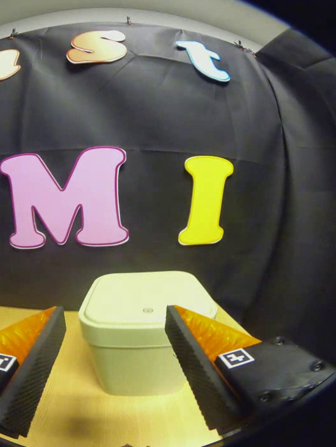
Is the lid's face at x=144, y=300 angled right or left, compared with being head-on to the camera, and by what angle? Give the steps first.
Normal (right, down, forward): [-0.02, -0.99, -0.14]
Result: Left by 1°
